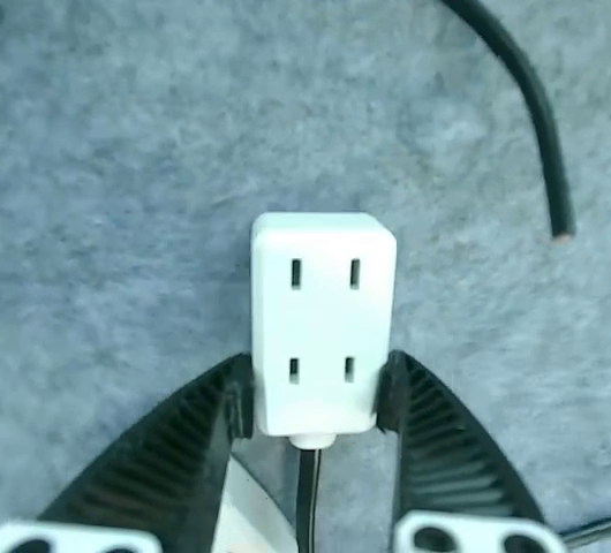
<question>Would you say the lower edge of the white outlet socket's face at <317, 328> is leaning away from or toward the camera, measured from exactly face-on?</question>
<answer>Away</answer>
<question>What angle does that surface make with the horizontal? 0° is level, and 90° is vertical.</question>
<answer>1 degree</answer>
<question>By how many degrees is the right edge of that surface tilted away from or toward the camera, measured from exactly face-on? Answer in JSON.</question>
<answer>{"direction": "away", "degrees": 8}</answer>
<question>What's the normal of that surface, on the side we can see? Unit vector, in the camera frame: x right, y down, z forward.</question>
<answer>(0.10, 0.28, -0.95)</answer>
